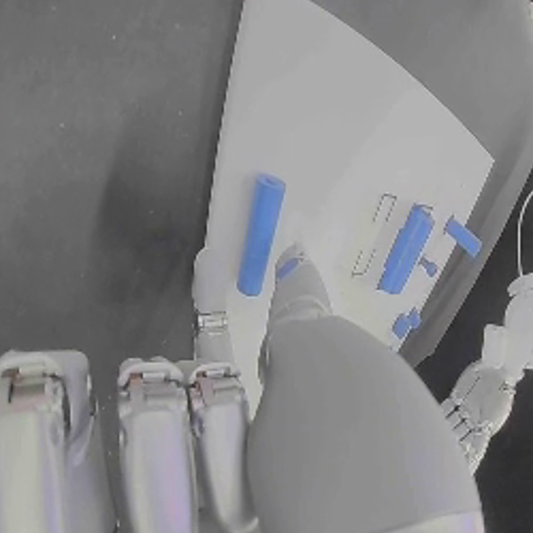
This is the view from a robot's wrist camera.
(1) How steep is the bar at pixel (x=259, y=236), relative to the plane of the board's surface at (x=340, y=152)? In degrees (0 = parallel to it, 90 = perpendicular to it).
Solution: 4°
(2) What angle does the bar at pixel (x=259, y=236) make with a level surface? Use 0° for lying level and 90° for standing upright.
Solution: 2°
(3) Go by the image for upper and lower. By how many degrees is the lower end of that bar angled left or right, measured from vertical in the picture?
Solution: 13° left
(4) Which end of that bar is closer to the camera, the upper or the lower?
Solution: the upper end
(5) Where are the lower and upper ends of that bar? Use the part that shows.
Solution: (x=246, y=296) and (x=273, y=177)
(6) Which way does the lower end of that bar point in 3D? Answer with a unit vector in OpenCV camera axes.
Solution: x=-0.25, y=0.82, z=0.51
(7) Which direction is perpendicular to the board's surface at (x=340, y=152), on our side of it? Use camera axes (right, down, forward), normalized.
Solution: x=0.54, y=0.51, z=-0.67
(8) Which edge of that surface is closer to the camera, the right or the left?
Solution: the left edge
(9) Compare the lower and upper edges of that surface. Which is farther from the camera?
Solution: the lower edge
